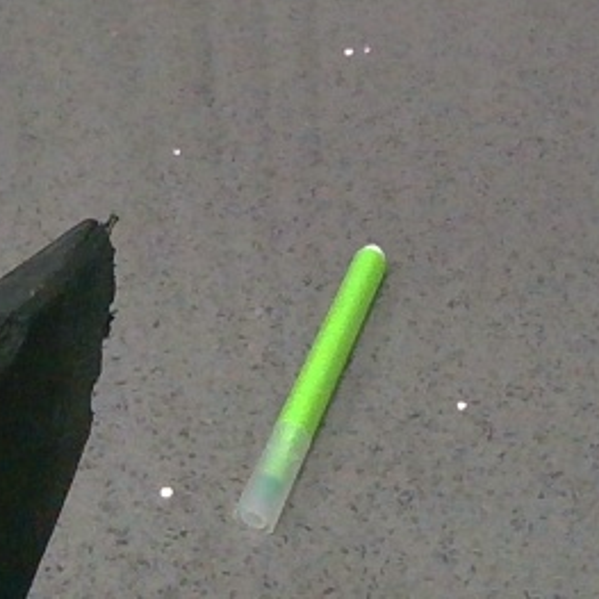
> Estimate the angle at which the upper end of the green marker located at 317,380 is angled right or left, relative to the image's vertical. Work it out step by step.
Ends: upper 378,247; lower 250,526
Result: 25° right.
